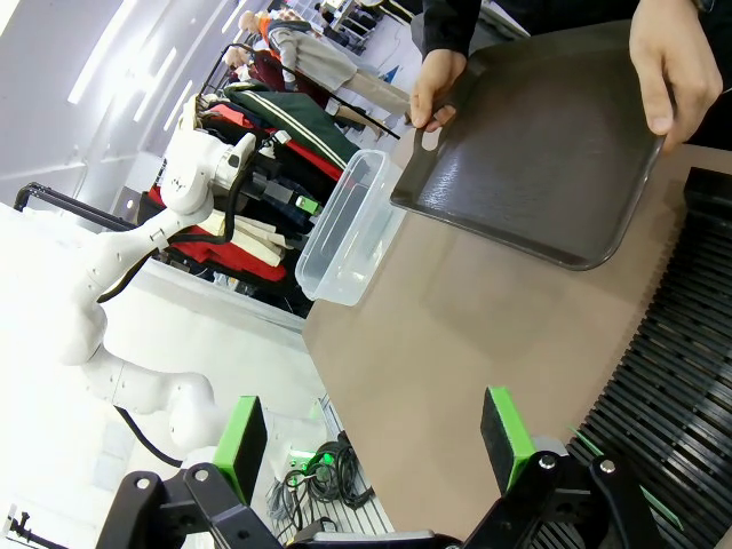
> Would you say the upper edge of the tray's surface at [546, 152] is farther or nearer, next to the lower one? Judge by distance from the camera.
farther
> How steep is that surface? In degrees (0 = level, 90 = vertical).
3 degrees
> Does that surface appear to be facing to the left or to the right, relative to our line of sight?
left
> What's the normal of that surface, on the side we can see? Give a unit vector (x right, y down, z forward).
(-0.82, -0.37, -0.43)
